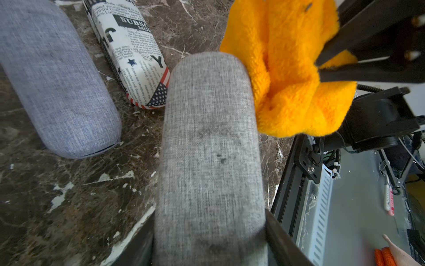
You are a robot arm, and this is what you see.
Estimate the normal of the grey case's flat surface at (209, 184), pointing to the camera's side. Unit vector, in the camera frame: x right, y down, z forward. x=0.07, y=-0.31, z=-0.95
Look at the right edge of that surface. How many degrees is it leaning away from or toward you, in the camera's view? away by 3°
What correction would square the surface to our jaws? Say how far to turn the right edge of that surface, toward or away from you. turn it toward me by 3°
